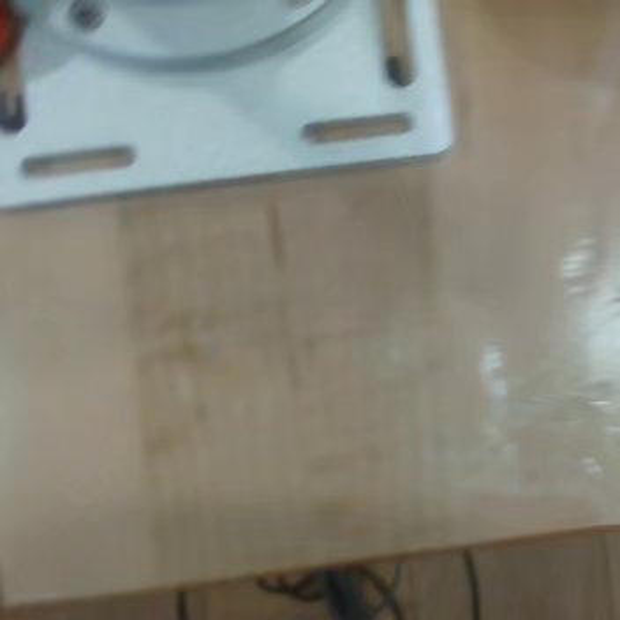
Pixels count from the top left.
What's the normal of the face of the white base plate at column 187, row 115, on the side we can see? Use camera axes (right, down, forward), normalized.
x=-0.11, y=-0.09, z=-0.99
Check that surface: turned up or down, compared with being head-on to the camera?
Up.
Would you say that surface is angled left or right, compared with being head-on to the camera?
Left.
